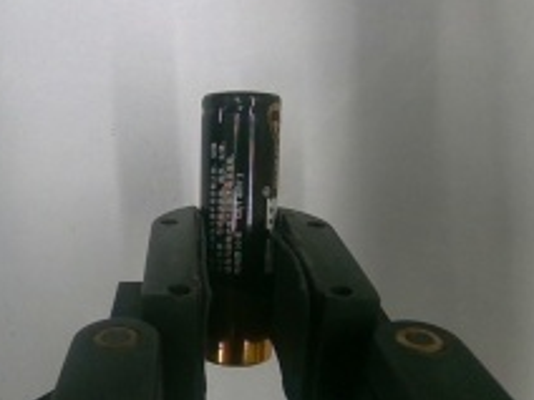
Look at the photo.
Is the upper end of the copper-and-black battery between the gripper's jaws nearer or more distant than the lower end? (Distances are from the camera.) nearer
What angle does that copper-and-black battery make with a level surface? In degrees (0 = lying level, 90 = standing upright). 1°
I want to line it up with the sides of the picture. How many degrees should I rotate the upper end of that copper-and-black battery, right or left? turn it 1° right
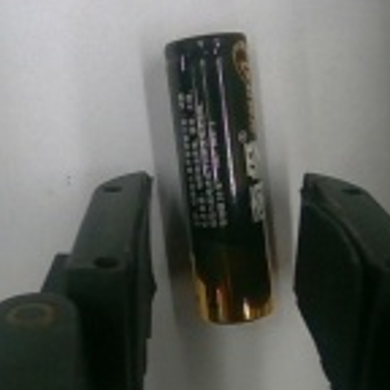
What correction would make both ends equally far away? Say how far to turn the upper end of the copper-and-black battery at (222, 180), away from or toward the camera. turn it 6° away from the camera
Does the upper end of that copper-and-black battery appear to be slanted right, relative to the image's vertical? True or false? false
